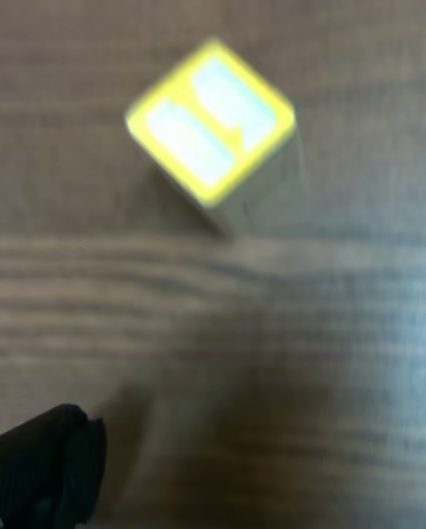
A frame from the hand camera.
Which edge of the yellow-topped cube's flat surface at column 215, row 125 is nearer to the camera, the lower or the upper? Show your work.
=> Normal (right, down, forward): [-0.26, -0.19, -0.95]
Result: the lower edge
